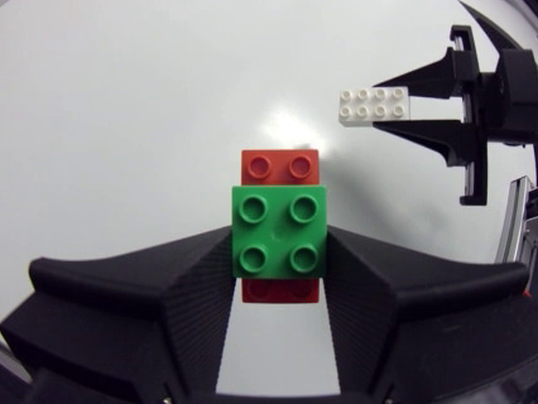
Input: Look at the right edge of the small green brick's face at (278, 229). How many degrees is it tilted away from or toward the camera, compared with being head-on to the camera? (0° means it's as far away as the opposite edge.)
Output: 2° toward.
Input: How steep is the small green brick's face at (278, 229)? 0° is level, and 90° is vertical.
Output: 18°.
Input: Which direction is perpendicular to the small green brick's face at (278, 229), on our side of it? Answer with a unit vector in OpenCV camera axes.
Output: [-0.07, -0.16, -0.99]
